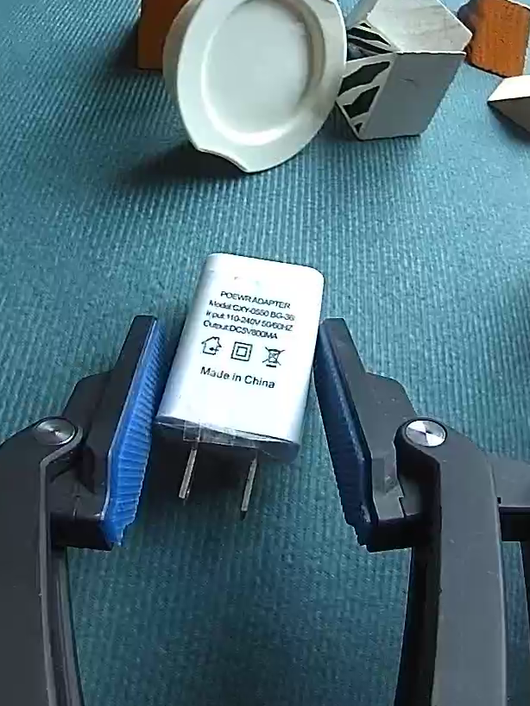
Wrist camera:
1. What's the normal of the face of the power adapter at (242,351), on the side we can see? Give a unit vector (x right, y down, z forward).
[0.08, -0.43, -0.90]
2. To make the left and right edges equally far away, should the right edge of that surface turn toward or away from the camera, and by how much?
turn it toward the camera by 3 deg
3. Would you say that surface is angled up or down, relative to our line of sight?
up
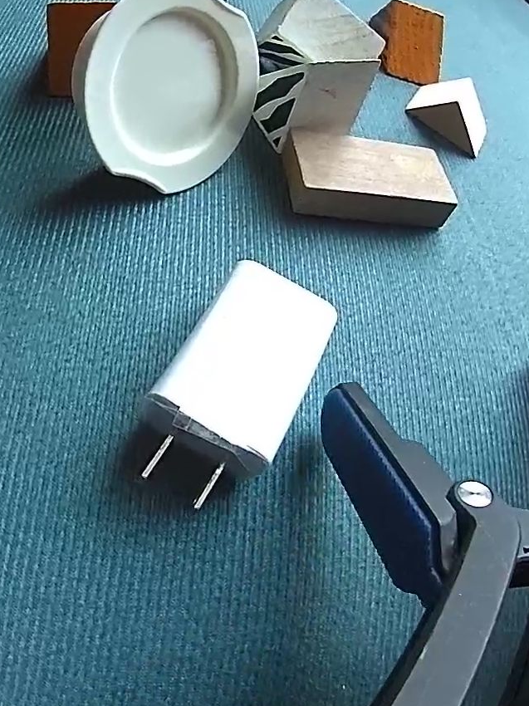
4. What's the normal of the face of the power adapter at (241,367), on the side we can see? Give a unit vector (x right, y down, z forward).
[0.31, -0.41, -0.86]
